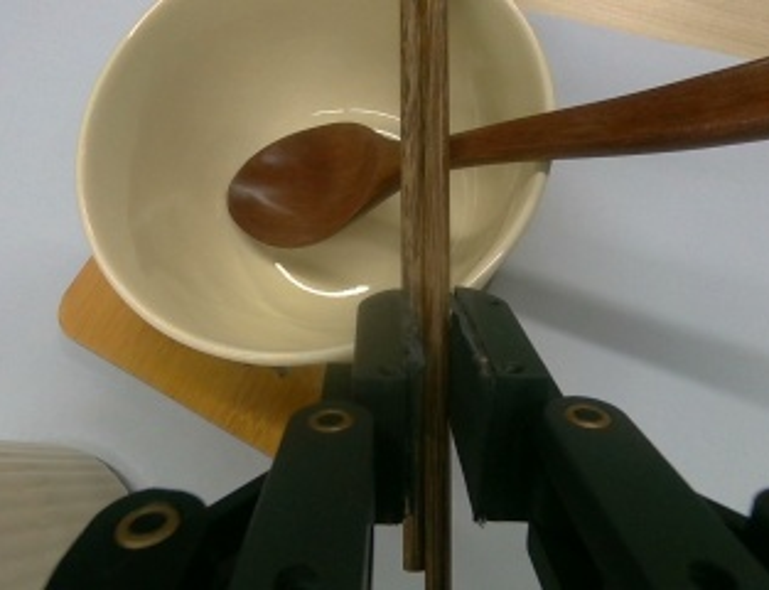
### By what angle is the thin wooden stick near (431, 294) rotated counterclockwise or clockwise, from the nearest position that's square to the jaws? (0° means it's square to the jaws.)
1 degree CCW

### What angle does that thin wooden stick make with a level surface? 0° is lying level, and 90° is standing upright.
9 degrees

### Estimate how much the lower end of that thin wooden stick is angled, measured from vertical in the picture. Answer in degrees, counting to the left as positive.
-1

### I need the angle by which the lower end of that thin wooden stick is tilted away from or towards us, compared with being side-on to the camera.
8 degrees towards

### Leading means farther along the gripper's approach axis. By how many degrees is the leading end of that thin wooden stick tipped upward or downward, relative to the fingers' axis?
66 degrees up

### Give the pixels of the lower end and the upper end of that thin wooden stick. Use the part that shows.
(437, 589) and (424, 0)

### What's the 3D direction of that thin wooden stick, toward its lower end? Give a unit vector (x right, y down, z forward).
(0.01, 0.99, -0.11)

